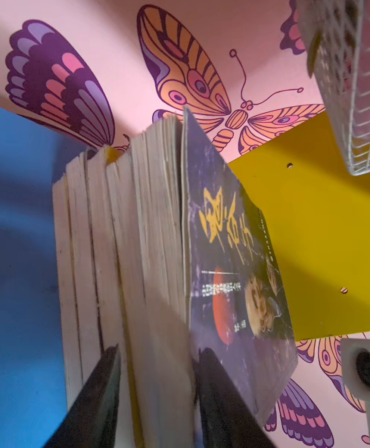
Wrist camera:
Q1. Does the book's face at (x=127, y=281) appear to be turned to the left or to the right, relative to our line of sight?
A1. Left.

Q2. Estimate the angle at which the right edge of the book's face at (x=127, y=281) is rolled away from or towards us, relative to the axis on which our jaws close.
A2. Towards by 41 deg.

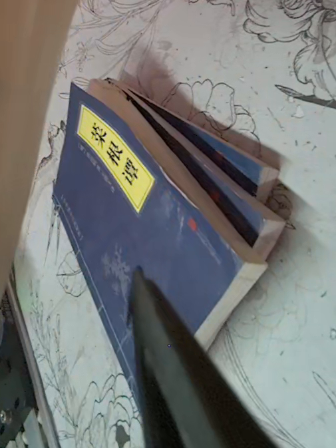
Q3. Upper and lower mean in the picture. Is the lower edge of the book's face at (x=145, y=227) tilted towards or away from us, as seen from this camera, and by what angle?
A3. Away by 8 deg.

